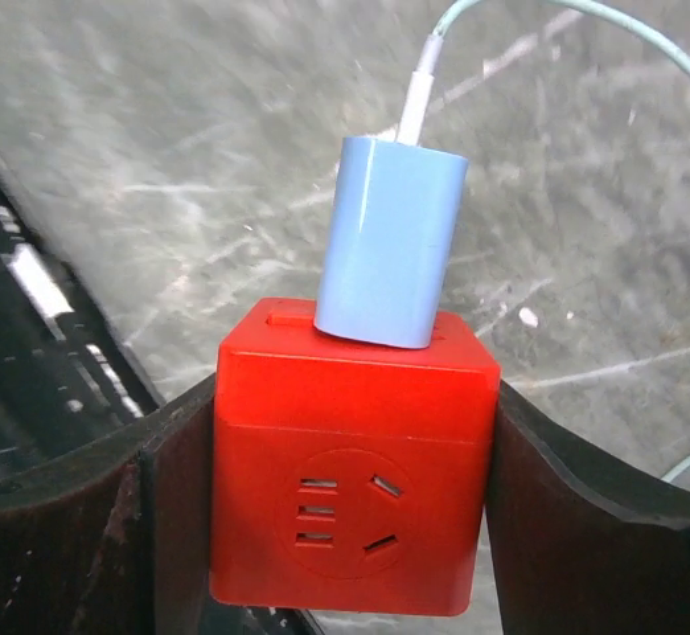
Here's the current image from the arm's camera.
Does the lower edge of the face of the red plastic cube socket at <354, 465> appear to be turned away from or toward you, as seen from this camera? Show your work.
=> Normal (right, down, forward): x=-0.03, y=0.19, z=-0.98
Result: away from me
